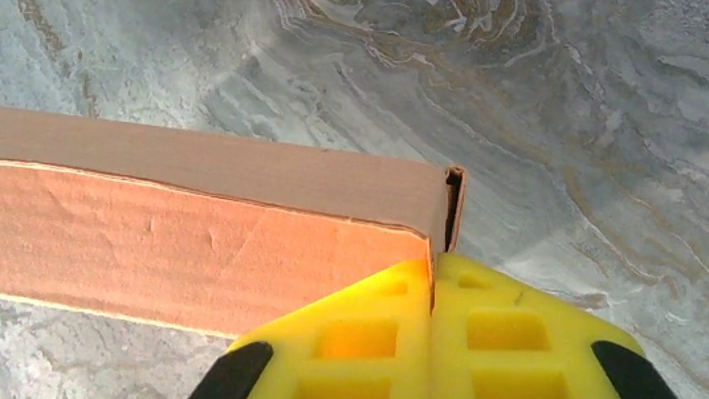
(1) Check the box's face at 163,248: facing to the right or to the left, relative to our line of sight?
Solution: left
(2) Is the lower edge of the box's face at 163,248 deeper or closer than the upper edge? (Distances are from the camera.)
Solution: deeper
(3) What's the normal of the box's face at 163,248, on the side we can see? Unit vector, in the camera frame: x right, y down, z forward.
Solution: [-0.20, 0.51, -0.84]
